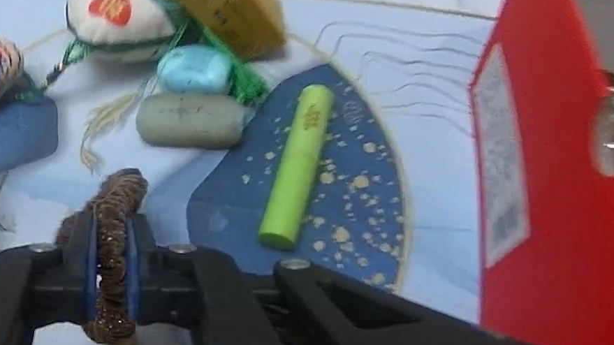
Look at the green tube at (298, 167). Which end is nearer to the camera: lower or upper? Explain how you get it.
Ends: lower (272, 248); upper (320, 85)
Axis, upper to lower (right, down, forward): x=-0.24, y=0.84, z=-0.49
Result: lower
